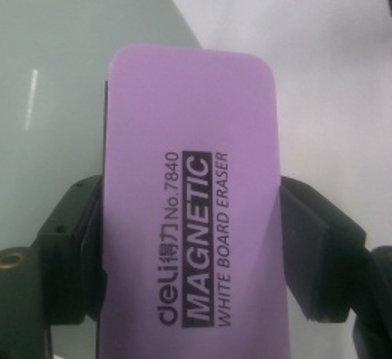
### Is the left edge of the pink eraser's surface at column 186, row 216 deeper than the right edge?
No

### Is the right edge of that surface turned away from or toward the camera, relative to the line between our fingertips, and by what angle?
8 degrees away

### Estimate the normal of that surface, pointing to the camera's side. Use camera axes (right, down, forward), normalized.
(0.25, -0.18, -0.95)

